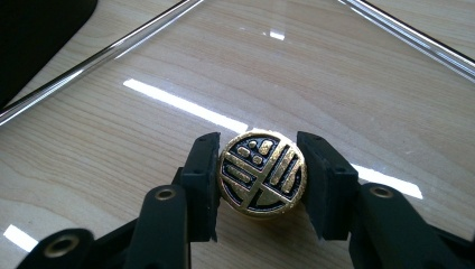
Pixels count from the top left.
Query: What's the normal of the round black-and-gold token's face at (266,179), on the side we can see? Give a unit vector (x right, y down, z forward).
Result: [-0.08, -0.34, -0.94]
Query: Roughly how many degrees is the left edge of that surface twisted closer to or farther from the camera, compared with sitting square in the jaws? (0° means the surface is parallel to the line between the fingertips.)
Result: farther by 5 degrees
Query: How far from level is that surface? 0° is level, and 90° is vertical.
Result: 4 degrees
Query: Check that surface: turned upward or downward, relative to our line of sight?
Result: up
